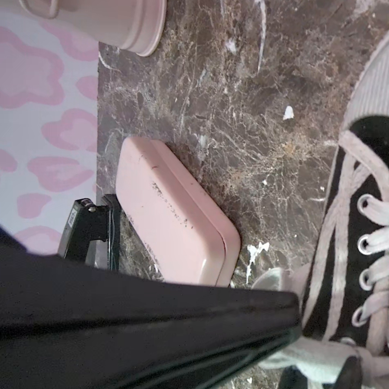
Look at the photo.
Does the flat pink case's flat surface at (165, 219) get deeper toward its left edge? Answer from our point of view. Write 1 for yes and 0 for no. 1
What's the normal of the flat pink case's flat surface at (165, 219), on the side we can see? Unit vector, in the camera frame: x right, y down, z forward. [-0.89, 0.01, -0.45]
